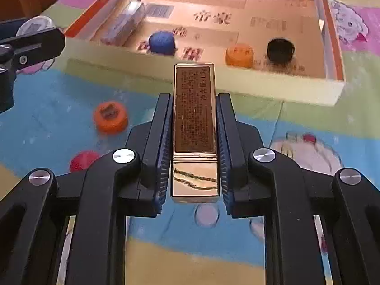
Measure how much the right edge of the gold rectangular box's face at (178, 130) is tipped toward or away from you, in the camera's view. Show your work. Normal (right, down, forward): [-0.03, -0.45, -0.89]
Result: Toward by 4 degrees
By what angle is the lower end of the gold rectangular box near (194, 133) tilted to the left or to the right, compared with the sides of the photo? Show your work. Ends: lower (195, 202); upper (193, 63)
Result: Right by 1 degree
